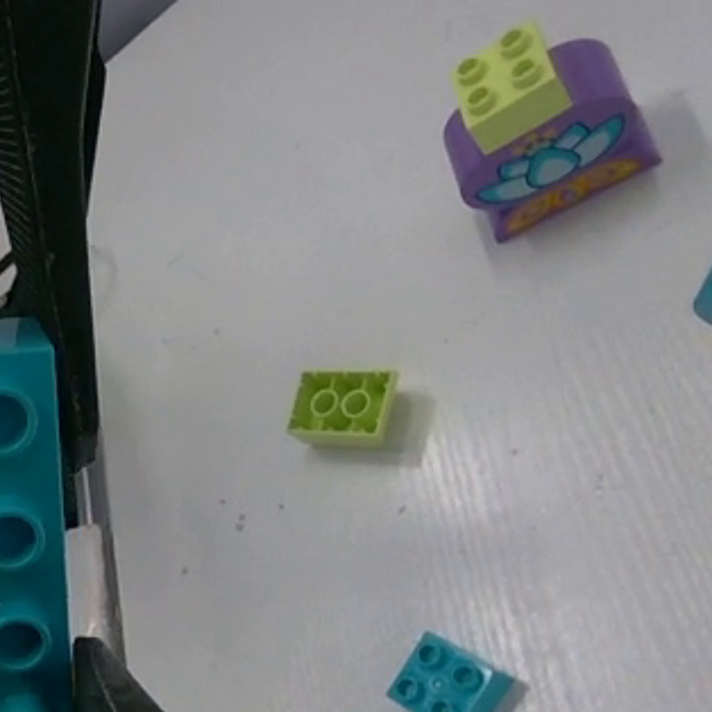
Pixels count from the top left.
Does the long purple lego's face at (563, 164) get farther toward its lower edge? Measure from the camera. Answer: Yep.
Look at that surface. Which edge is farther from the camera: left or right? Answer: Right.
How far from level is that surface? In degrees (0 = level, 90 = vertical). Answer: 90 degrees.
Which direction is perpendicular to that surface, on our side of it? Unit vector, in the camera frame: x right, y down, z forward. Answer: (0.20, 0.83, -0.52)
